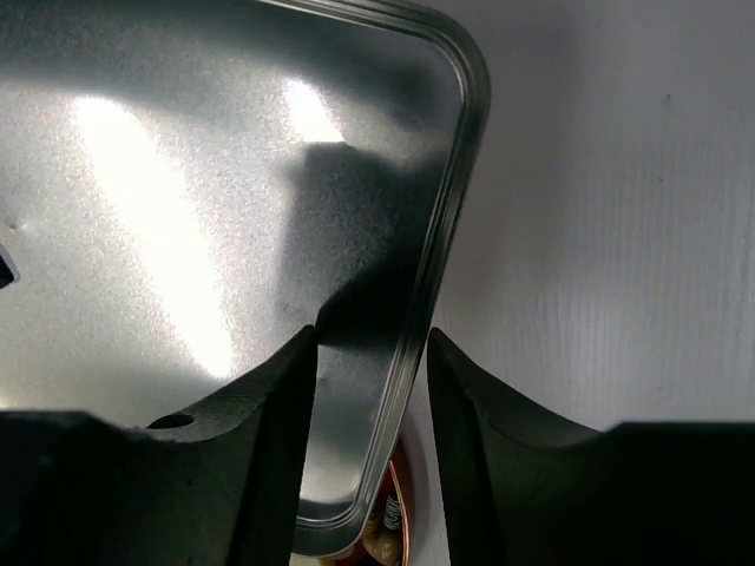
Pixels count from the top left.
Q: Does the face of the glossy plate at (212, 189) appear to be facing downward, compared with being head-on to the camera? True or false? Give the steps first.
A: Normal (right, down, forward): (-0.14, 0.36, -0.92)
Result: True
